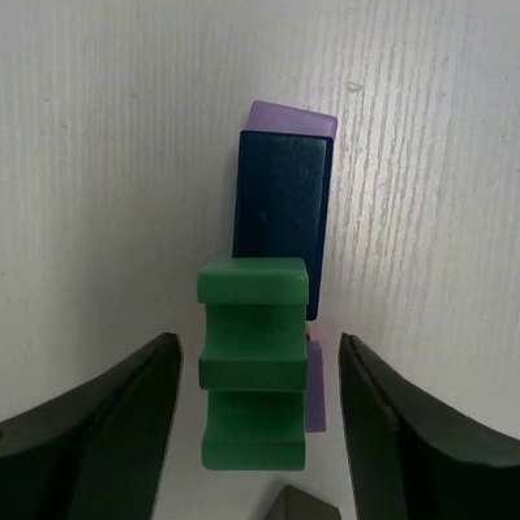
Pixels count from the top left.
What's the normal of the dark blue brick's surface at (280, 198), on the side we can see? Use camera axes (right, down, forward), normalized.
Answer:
(-0.07, 0.11, -0.99)
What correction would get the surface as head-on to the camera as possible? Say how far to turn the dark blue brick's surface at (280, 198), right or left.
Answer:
Turn it 1° right
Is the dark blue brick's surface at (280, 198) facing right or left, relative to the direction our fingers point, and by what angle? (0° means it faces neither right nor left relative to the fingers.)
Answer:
2° left
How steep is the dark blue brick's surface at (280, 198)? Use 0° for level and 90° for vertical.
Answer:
2°
